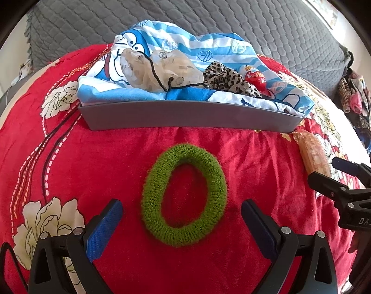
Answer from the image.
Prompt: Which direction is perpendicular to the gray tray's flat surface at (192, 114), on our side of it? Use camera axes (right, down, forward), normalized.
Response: [0.09, 0.82, -0.56]

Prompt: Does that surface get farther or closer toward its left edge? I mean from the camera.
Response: Closer.

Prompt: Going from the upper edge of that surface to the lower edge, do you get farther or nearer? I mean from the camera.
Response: Farther.

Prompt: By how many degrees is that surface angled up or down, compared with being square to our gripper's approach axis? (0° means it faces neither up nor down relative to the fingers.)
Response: 45° down.

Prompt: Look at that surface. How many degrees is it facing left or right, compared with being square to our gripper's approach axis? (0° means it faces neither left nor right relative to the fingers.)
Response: 6° right.

